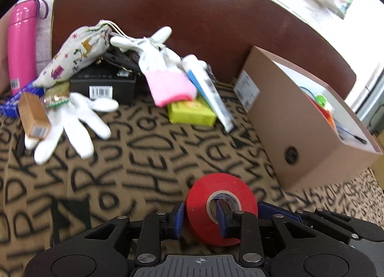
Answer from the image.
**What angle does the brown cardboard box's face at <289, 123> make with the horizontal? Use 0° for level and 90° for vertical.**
88 deg

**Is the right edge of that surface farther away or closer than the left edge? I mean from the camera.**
closer

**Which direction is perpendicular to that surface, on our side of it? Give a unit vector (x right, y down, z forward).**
x=-0.95, y=-0.03, z=-0.32

